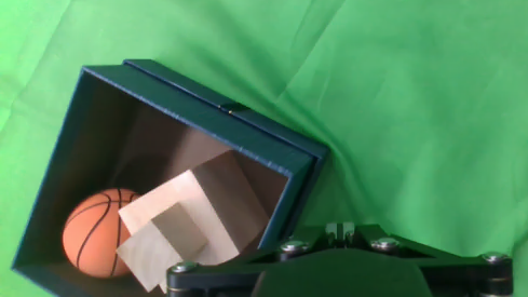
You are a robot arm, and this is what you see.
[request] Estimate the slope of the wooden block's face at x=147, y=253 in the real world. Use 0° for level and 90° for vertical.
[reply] 6°
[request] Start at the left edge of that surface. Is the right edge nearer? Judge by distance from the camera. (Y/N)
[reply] Y
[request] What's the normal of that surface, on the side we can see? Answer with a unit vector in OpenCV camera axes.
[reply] [-0.33, 0.24, -0.91]
